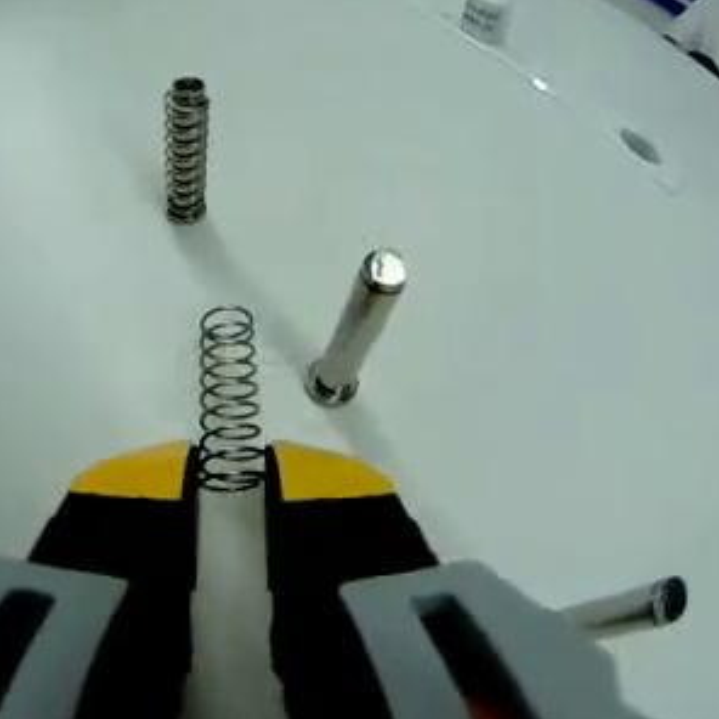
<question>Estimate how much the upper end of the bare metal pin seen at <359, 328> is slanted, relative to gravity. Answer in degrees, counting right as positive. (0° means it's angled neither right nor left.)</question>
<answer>0</answer>
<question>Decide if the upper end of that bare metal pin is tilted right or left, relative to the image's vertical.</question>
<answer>Right</answer>
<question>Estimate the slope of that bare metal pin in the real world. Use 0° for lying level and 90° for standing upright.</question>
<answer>90°</answer>
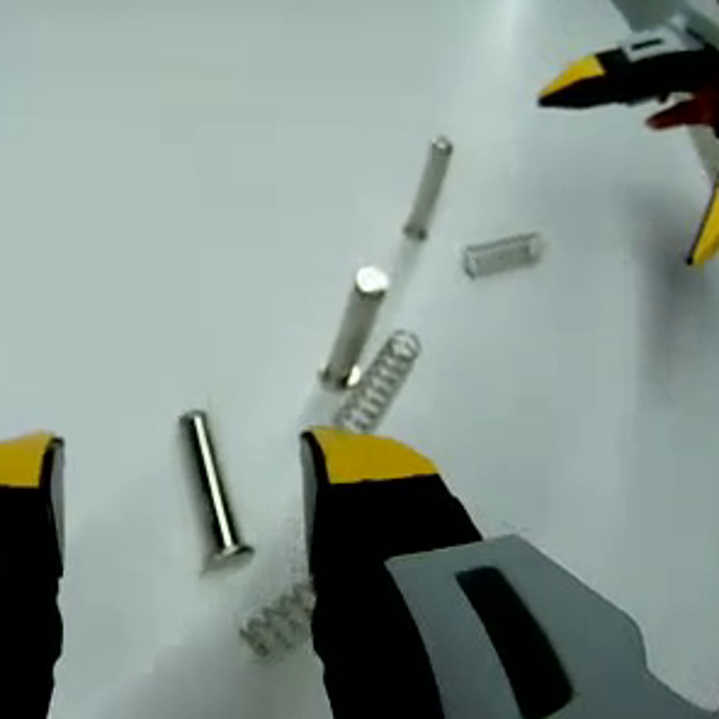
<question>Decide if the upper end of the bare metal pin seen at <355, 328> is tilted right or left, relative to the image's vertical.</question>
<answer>Right</answer>
